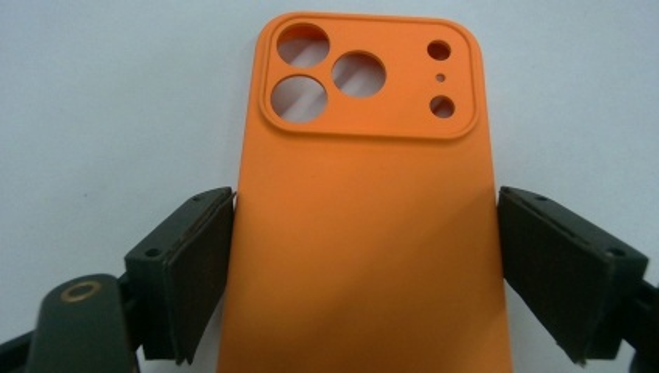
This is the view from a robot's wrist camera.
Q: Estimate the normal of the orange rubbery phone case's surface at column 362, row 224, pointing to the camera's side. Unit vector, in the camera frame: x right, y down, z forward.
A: x=0.01, y=-0.26, z=-0.97
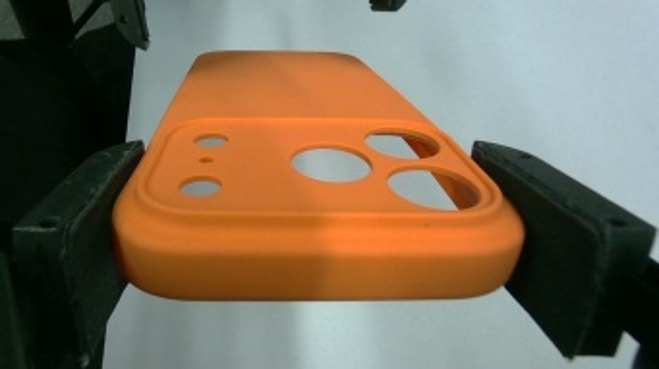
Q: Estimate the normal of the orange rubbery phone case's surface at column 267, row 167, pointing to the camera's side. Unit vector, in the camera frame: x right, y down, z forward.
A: x=0.10, y=-0.83, z=-0.55
